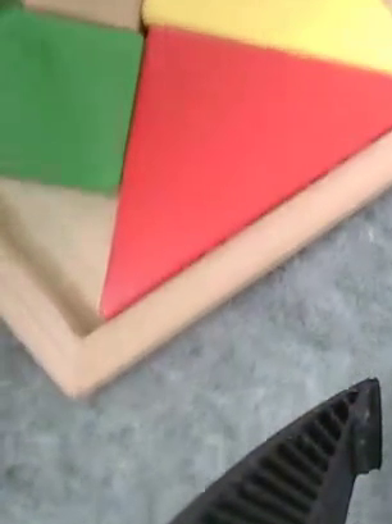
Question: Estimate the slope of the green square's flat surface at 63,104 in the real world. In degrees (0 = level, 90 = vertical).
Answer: 3°

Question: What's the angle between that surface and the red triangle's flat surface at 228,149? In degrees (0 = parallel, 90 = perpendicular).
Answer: 2°

